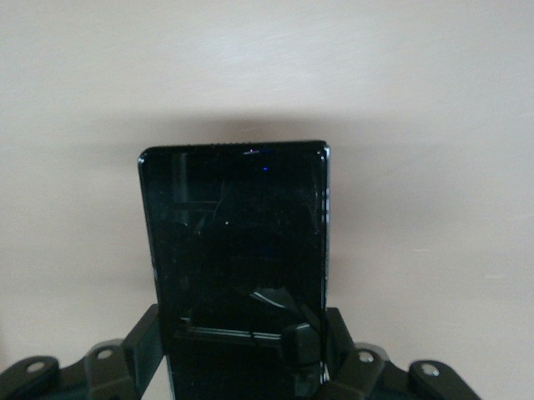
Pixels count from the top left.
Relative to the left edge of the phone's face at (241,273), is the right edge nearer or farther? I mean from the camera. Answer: Nearer.
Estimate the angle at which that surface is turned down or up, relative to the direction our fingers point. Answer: 8° down.
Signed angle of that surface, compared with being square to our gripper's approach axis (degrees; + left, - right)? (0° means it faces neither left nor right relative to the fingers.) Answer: 5
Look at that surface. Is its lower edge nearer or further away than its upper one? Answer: Further away.
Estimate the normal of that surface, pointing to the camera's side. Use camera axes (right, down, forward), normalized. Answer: [-0.08, 0.25, -0.97]
